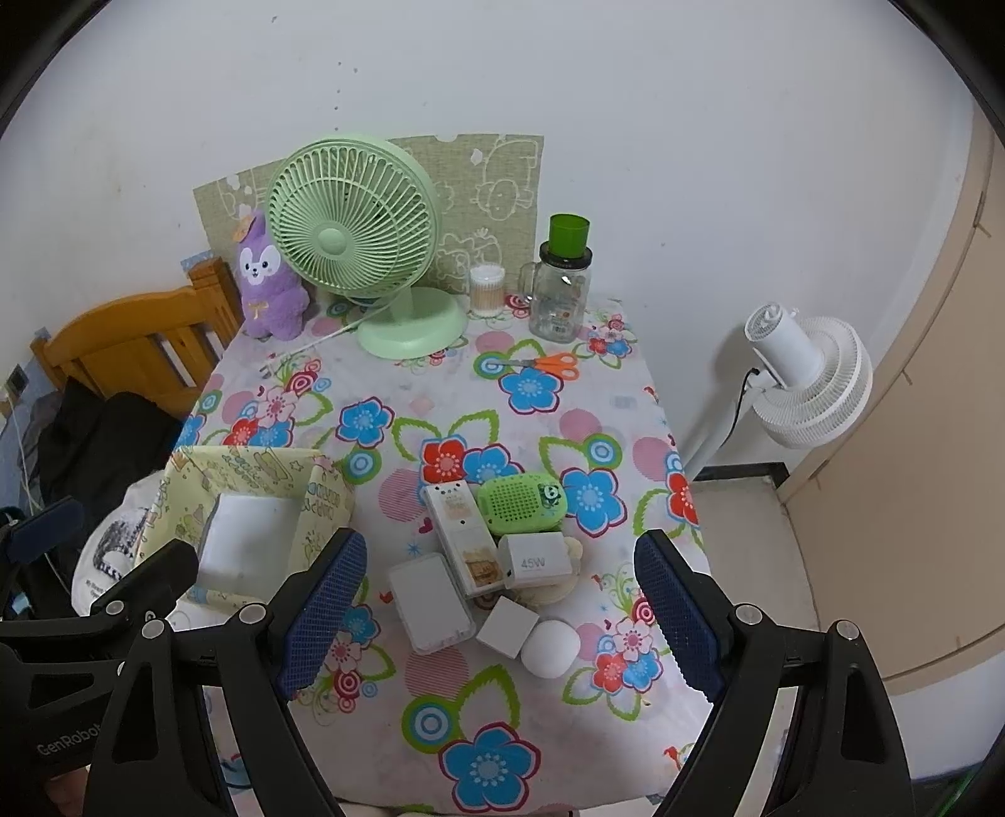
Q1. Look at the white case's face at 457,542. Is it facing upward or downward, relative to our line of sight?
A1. Up

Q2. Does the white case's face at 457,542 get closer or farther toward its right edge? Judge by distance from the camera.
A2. Farther

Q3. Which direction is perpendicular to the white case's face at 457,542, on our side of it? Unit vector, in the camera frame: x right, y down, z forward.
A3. x=0.24, y=-0.74, z=-0.62

